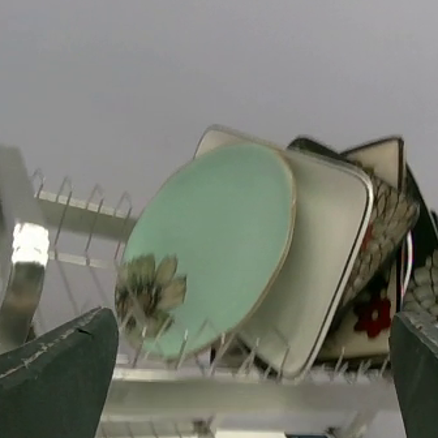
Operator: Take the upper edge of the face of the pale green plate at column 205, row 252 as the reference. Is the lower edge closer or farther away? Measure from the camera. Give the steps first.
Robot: Normal (right, down, forward): (-0.65, -0.44, -0.62)
Result: closer
